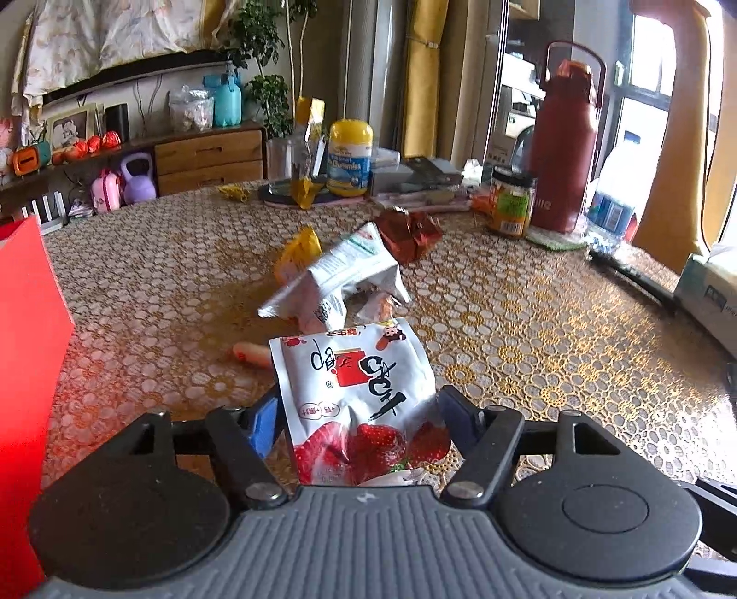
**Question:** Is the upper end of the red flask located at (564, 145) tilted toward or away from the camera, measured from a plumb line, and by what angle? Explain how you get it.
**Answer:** Ends: upper (571, 60); lower (549, 231)
Axis, lower to upper (right, down, forward): x=0.05, y=-0.88, z=-0.48
Up: x=0.07, y=-0.82, z=-0.57
Result: 4 deg away

